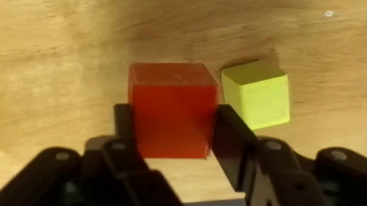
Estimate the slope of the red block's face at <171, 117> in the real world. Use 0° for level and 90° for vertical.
6°

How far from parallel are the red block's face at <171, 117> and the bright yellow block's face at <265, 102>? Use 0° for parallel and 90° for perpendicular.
3°

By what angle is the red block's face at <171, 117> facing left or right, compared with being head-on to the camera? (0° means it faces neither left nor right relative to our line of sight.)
Right by 6°

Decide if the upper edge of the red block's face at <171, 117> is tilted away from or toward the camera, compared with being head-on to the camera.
Toward

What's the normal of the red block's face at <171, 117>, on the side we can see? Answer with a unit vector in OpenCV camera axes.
(0.12, 0.41, -0.91)

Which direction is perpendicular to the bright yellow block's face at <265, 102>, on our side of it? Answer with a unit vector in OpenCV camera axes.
(0.14, 0.45, -0.88)

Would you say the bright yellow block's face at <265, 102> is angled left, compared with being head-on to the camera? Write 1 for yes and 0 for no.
0

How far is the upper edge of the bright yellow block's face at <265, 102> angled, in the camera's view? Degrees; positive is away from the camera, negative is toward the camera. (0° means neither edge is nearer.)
-28

